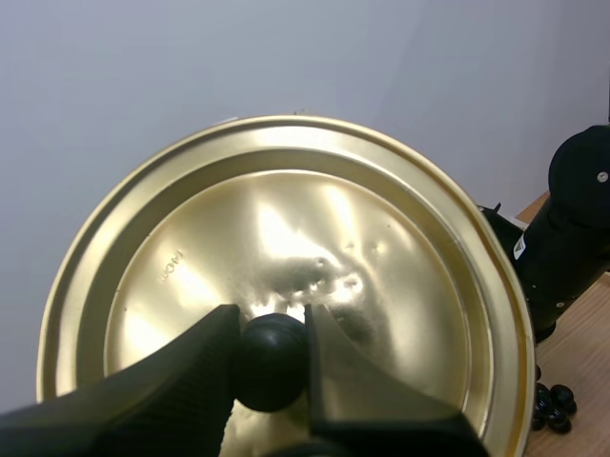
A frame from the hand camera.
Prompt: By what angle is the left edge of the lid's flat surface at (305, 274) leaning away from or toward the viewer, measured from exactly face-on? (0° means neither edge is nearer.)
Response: away by 5 degrees

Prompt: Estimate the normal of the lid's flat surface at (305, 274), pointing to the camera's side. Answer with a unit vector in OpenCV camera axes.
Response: (-0.08, -0.14, -0.99)

